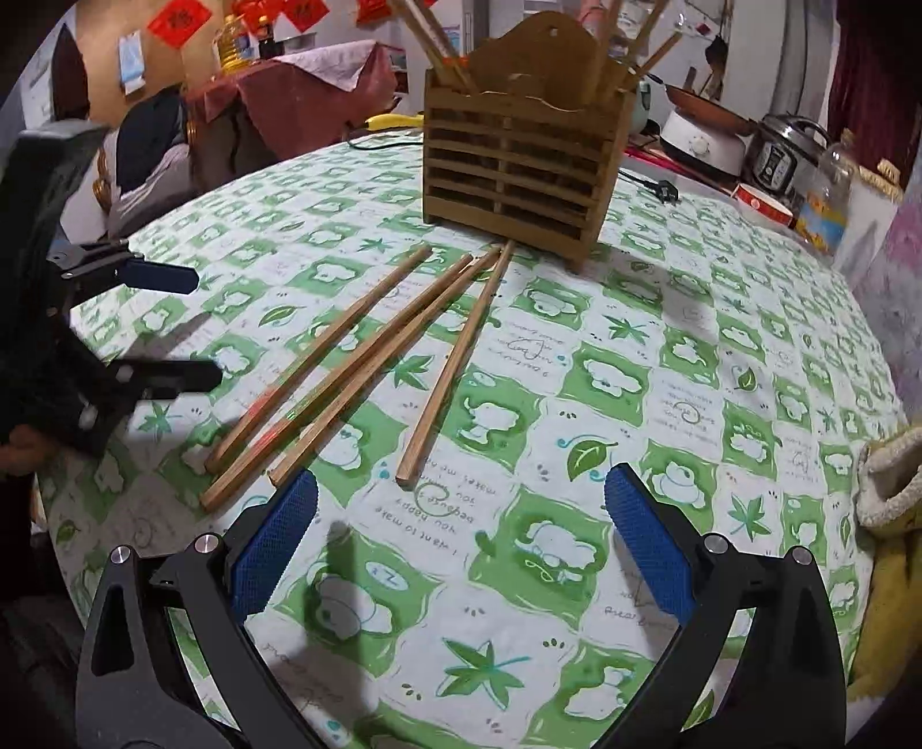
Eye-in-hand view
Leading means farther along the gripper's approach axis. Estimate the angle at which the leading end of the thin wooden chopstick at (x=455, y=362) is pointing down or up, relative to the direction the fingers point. Up by 32°
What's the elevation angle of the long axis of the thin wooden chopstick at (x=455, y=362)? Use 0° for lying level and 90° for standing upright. 1°
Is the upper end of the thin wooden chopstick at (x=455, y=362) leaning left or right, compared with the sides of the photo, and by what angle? Right by 25°
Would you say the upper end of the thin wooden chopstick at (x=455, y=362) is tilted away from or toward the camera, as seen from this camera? Away from the camera
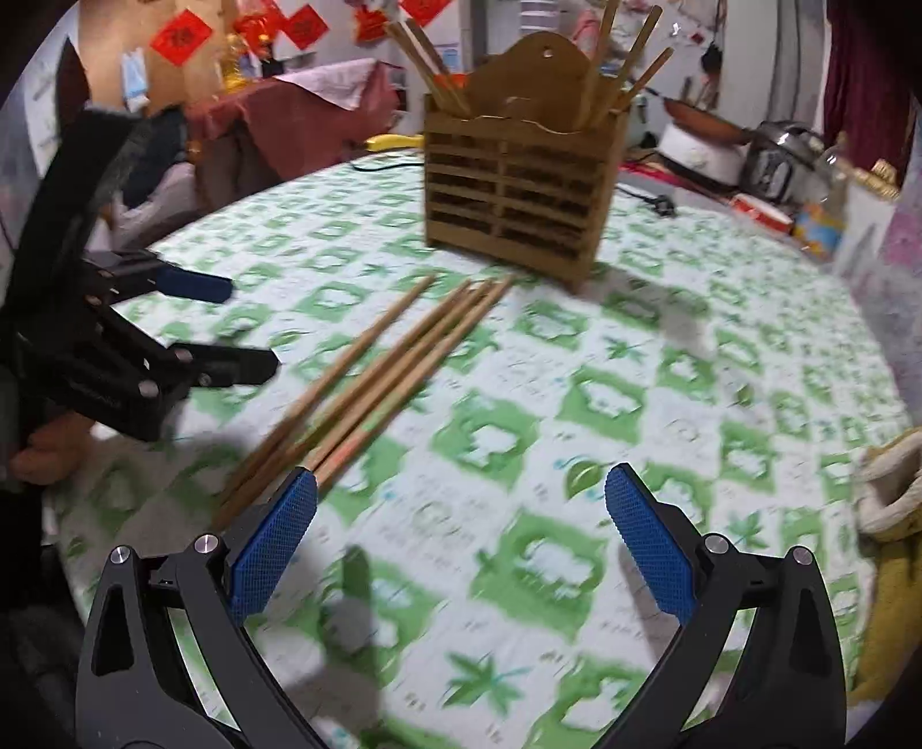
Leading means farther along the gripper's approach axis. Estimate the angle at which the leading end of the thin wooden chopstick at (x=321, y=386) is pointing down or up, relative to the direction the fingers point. Up by 29°
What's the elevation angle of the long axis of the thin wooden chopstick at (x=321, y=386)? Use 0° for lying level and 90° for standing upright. 1°
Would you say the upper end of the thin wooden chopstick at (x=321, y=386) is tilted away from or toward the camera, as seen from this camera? Away from the camera
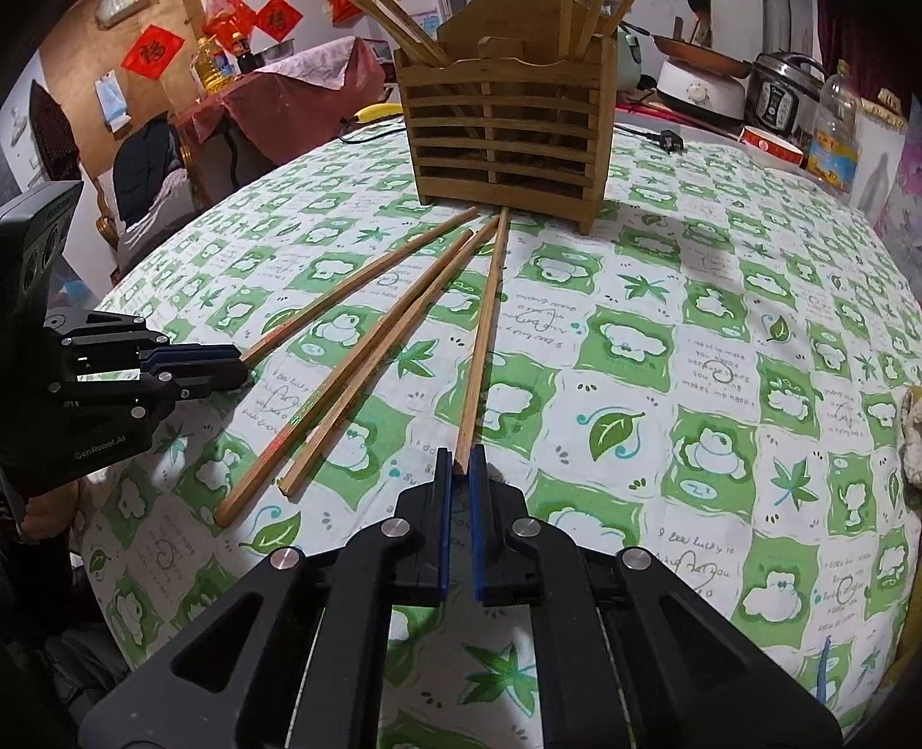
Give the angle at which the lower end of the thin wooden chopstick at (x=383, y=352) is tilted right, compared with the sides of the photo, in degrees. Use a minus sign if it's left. -38
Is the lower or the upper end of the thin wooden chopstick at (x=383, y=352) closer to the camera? The lower end
